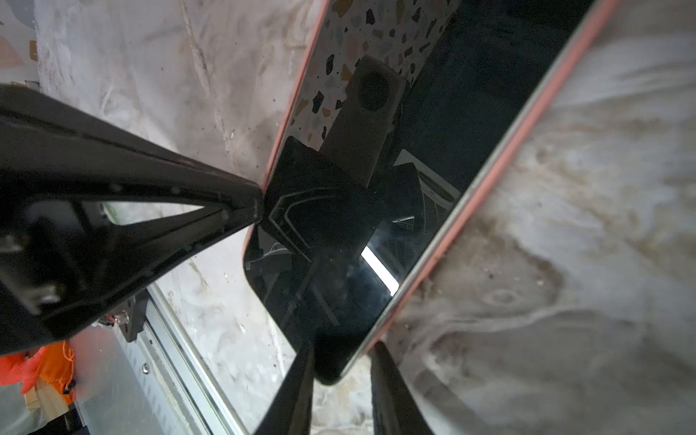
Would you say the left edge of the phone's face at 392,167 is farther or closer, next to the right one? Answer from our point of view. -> farther
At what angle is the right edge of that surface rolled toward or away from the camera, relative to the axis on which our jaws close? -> toward by 31°
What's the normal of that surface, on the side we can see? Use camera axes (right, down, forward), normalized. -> x=-0.50, y=0.06, z=-0.87
